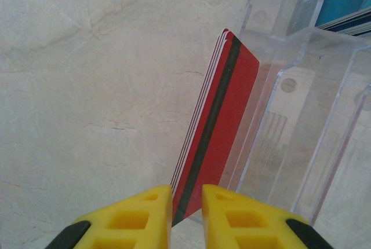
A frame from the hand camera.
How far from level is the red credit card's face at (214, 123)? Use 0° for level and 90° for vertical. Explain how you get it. Normal (right, down, forward): (0.82, 0.35, -0.46)
Up: (-0.21, 0.10, -0.97)
Result: 72°
